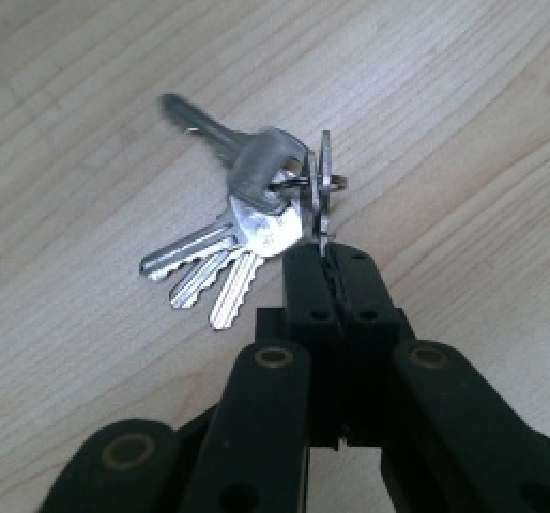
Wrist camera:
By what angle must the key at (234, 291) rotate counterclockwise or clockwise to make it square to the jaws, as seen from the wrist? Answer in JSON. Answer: {"turn": "counterclockwise", "degrees": 27}
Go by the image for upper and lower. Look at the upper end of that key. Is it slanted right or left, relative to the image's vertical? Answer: Right
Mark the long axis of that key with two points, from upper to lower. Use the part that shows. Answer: (252, 252) and (216, 329)
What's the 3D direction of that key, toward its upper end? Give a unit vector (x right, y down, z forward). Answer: (0.42, -0.90, 0.10)
